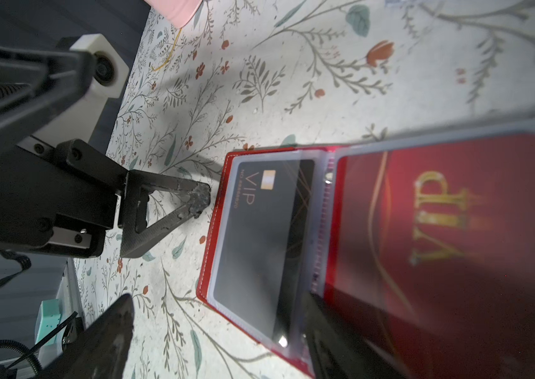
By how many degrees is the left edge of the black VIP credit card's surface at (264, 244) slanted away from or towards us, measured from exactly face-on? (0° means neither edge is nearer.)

away by 37°

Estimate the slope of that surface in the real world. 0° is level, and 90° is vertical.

3°

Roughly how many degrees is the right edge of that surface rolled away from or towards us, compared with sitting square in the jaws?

towards by 48°

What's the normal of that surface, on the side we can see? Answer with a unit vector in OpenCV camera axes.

[-0.59, -0.19, -0.78]

